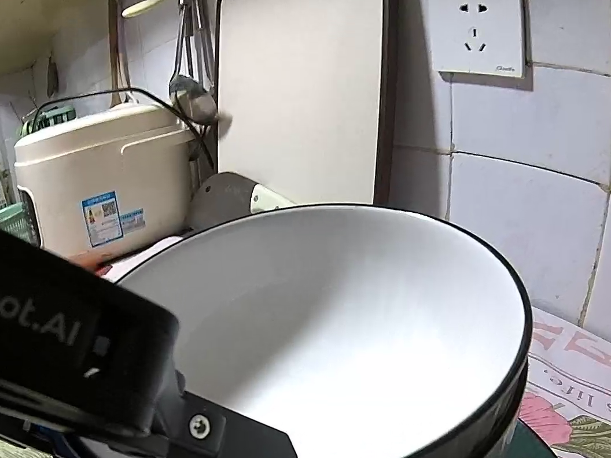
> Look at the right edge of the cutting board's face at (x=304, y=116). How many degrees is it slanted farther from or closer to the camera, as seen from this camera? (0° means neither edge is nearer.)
46 degrees closer to the camera.
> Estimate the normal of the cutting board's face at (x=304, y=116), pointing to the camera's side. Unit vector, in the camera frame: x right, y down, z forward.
(-0.72, 0.16, -0.67)
